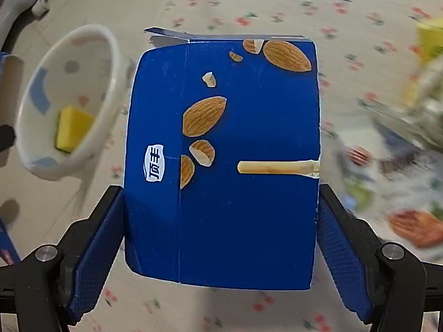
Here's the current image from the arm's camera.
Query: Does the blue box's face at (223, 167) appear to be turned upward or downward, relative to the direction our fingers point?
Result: up
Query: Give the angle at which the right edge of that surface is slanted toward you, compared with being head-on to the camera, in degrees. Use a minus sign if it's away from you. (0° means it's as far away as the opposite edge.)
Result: 8
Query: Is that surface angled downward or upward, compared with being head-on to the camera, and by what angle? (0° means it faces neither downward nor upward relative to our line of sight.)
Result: 0 degrees
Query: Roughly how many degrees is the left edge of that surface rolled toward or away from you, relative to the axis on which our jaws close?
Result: away by 9 degrees
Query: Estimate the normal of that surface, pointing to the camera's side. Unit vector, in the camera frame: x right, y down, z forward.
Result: (-0.14, -0.01, -0.99)
